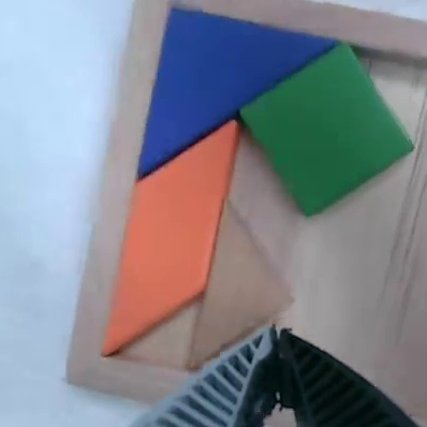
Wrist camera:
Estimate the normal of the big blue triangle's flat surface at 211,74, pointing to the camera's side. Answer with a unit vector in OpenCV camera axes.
(-0.27, -0.13, -0.95)
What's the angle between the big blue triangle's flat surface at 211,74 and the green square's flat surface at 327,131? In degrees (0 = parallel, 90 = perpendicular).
1 deg
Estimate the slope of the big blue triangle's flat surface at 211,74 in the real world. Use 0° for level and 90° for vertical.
2 deg
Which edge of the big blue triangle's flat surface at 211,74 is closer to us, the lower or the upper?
the lower edge
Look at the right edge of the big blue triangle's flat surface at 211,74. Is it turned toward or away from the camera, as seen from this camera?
toward the camera
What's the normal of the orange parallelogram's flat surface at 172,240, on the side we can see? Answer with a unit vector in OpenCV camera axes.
(-0.26, -0.14, -0.96)
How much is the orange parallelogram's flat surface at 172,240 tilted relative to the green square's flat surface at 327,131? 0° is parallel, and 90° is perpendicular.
1 deg
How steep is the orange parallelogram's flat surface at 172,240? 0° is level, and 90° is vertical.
1 deg
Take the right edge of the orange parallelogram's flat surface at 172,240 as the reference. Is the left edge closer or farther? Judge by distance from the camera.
farther
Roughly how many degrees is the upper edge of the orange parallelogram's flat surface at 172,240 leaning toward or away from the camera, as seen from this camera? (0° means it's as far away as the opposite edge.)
away from the camera by 5 deg
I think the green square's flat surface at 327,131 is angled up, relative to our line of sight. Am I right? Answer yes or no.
yes
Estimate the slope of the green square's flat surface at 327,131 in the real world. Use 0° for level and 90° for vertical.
2 deg
